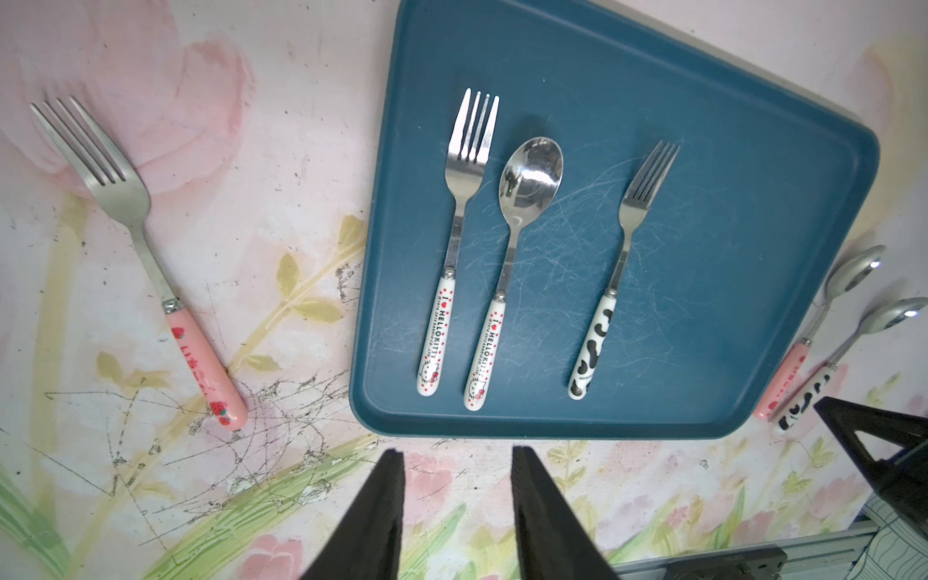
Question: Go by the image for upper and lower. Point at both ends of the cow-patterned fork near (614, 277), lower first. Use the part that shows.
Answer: (575, 399) and (658, 140)

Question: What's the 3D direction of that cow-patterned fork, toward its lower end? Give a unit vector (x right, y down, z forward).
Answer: [-0.23, 0.95, 0.23]

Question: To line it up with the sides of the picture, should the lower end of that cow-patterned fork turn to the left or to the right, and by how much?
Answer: Turn it to the right by 18°

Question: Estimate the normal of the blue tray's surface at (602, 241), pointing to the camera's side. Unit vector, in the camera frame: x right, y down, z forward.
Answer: [0.22, 0.34, -0.91]

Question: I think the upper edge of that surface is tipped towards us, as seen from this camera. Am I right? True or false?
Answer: True

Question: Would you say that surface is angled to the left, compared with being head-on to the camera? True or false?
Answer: False

